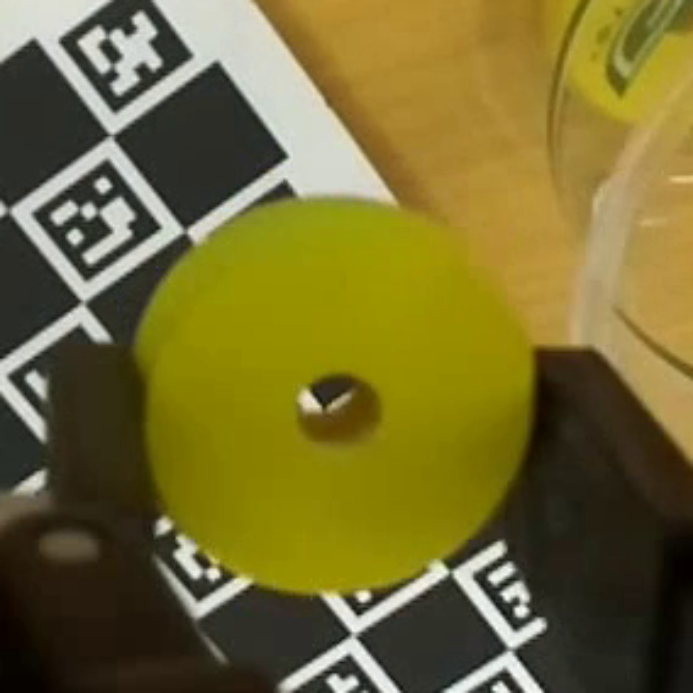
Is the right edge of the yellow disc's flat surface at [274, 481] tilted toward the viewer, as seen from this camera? no
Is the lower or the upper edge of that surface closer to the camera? the upper edge
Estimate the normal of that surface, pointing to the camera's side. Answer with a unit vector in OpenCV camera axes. [0.18, 0.25, -0.95]
